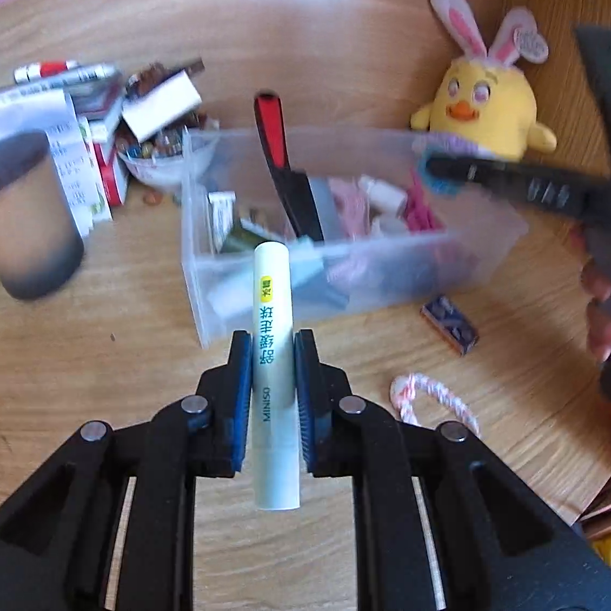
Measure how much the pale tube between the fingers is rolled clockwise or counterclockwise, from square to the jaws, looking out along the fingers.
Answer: 3 degrees CCW
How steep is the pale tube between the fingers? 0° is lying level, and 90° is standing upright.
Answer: 19 degrees
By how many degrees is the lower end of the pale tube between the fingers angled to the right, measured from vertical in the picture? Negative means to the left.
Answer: 2
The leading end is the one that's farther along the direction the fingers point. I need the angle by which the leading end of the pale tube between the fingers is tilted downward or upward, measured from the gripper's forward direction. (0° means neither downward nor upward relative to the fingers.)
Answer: 48 degrees up
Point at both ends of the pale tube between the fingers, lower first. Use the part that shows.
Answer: (x=279, y=510) and (x=269, y=241)
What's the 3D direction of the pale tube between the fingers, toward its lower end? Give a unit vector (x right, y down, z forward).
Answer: [0.07, 0.95, -0.31]
